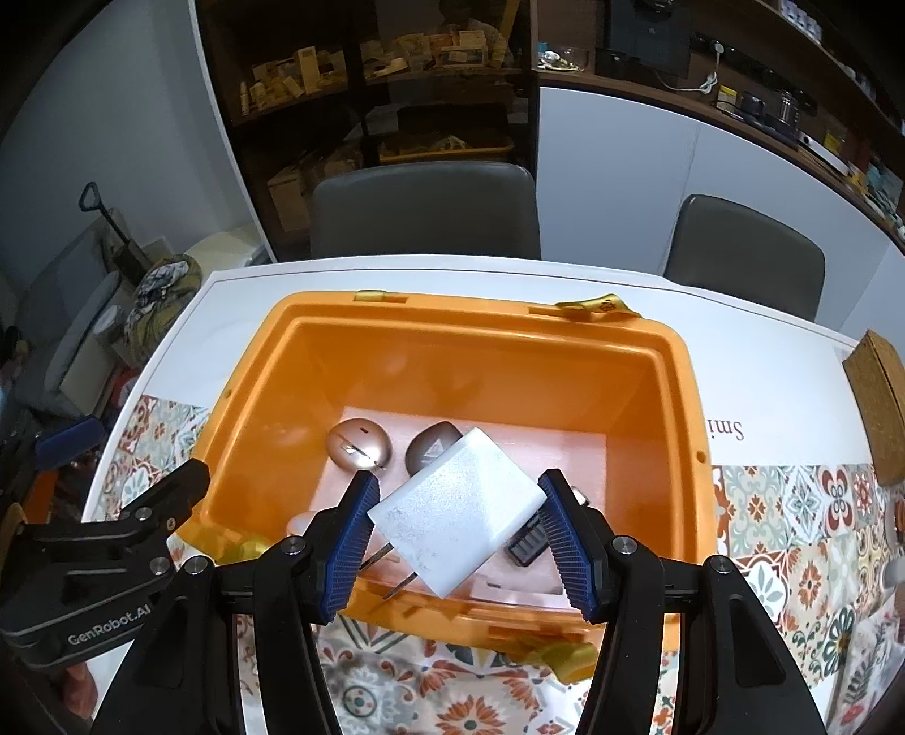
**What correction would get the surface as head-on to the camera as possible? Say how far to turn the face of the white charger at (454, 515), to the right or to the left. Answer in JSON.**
{"turn": "none", "degrees": 0}

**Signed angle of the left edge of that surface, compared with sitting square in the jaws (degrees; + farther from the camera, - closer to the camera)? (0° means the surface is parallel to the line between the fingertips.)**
0

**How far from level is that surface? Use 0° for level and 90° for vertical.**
7°.

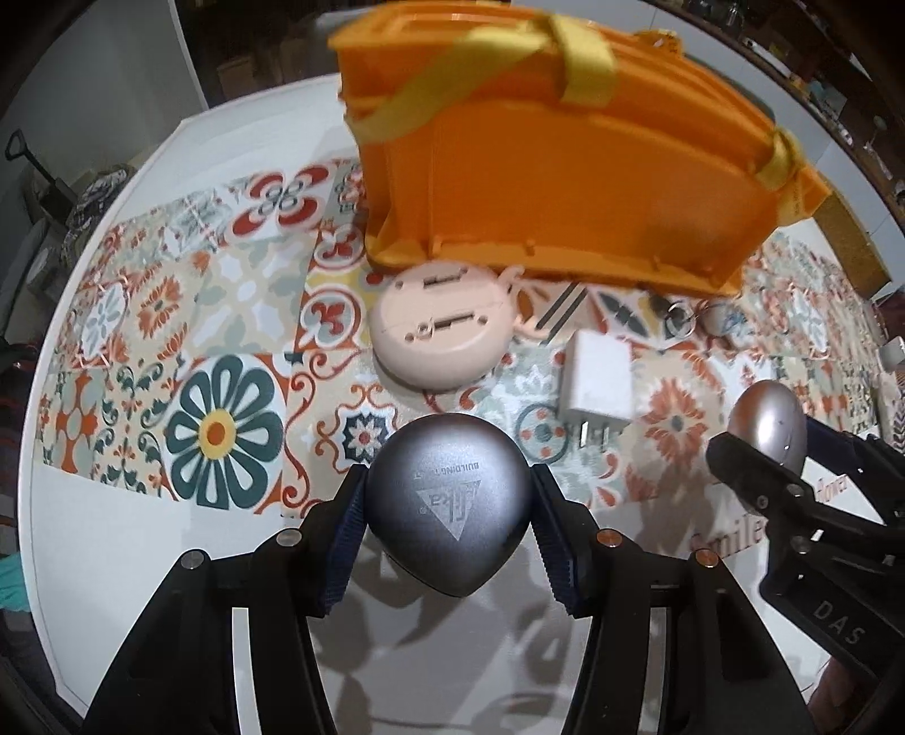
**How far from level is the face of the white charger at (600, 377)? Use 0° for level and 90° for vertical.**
2°.

